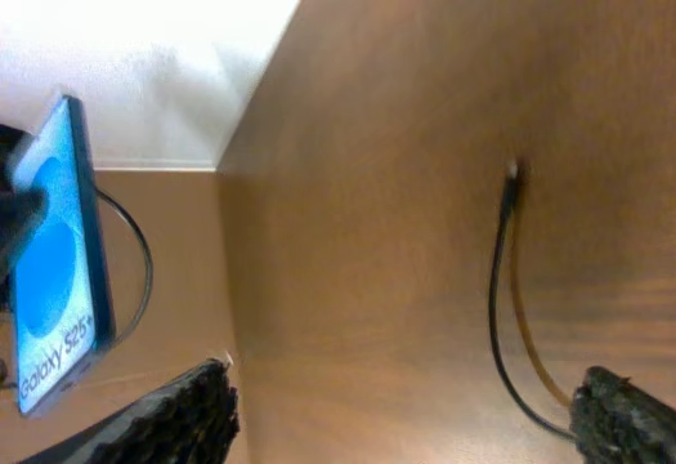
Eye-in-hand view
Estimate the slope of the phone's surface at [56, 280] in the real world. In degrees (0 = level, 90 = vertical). 27 degrees
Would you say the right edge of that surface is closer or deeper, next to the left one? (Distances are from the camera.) closer
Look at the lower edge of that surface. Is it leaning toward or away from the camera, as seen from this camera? toward
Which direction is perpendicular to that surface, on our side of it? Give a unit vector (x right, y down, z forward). x=-0.63, y=-0.17, z=-0.75
